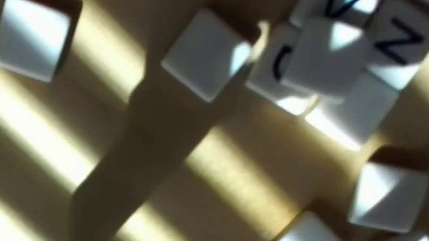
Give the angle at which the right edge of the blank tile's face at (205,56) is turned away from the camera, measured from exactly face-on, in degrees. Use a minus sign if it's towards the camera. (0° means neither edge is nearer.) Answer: 7
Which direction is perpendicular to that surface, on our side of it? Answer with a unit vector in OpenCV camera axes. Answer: x=0.15, y=0.07, z=-0.99
